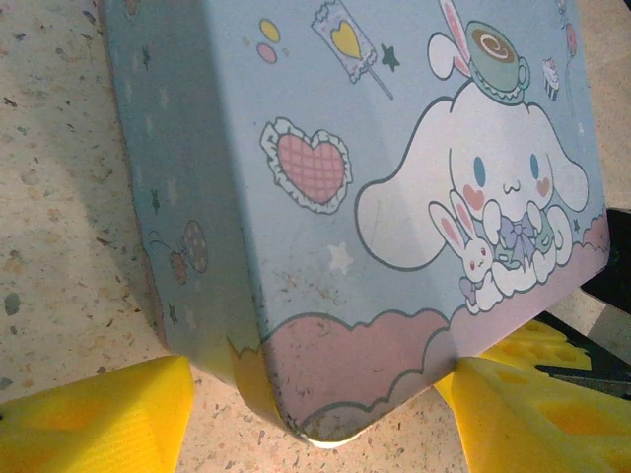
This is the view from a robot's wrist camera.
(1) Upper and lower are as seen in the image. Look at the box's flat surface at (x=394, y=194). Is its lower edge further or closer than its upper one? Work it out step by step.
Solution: Normal (right, down, forward): [0.58, -0.08, -0.81]
Result: Closer.
